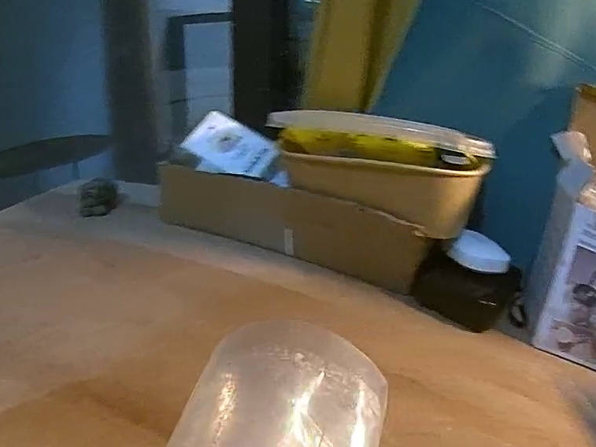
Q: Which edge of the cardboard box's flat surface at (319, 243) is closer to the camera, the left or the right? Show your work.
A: Normal (right, down, forward): (-0.44, 0.38, -0.81)
Result: Right.
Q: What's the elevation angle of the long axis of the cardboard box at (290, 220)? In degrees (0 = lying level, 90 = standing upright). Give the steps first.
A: Ends: right (421, 268); left (155, 186)
Axis, left to right (right, down, forward): (0.89, 0.28, -0.37)
Up: (0.09, -0.94, -0.34)
Result: 3°.
